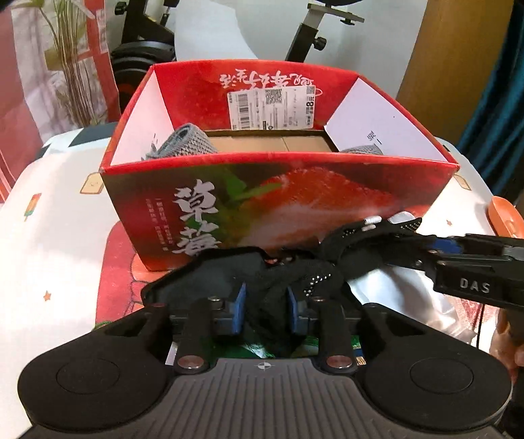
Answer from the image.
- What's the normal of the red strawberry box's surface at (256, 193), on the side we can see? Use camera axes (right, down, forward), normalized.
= [0.19, 0.76, -0.62]
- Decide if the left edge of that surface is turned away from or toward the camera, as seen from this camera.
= toward
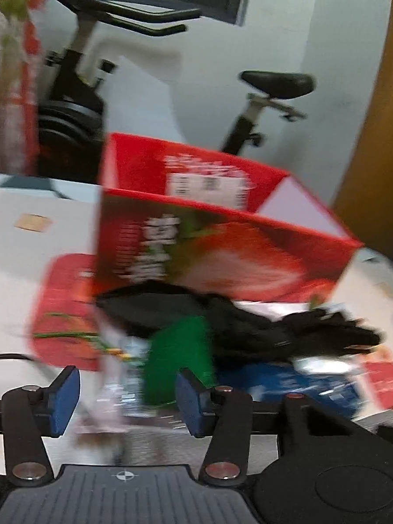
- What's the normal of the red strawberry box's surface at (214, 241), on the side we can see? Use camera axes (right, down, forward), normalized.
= [0.16, 0.57, -0.81]
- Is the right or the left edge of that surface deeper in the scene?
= right
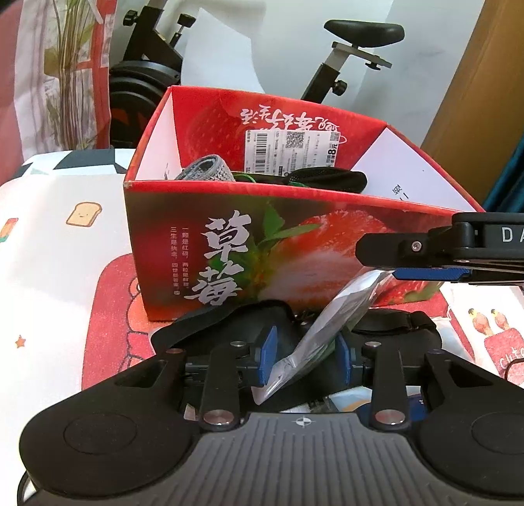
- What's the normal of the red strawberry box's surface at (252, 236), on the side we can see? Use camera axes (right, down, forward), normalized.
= [0.17, 0.69, -0.70]
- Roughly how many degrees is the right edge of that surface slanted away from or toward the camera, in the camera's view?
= 11° away
